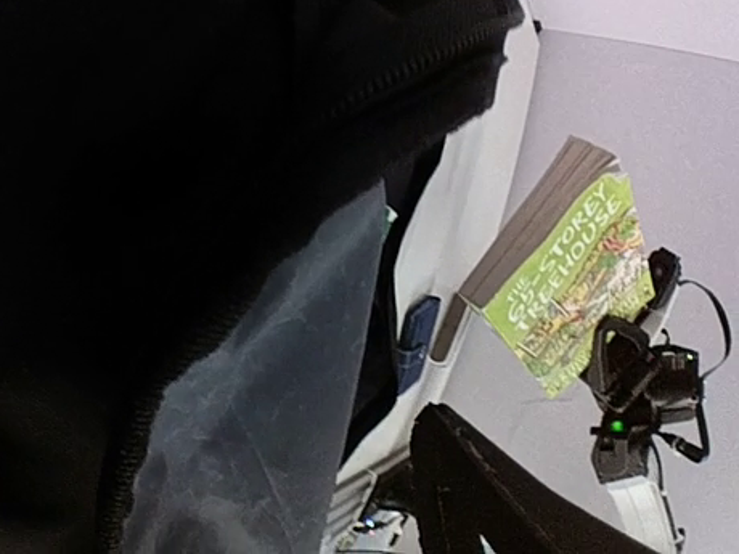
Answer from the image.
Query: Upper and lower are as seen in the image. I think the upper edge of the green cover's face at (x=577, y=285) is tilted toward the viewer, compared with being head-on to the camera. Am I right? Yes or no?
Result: yes
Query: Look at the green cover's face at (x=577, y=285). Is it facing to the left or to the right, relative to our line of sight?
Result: to the right
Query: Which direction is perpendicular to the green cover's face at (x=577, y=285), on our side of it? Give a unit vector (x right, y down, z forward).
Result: [0.44, 0.56, -0.70]
